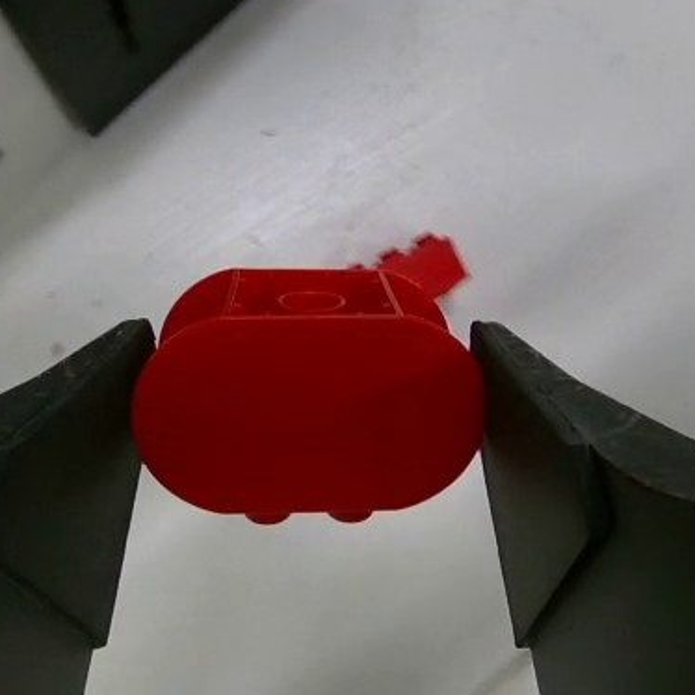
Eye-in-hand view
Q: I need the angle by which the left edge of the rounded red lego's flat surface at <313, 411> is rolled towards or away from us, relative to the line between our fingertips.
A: towards us by 5 degrees
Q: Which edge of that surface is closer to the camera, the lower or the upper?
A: the upper edge
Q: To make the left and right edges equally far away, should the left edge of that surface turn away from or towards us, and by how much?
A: turn it away from us by 4 degrees
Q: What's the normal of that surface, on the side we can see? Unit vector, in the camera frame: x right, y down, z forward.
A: [0.10, 0.33, -0.94]
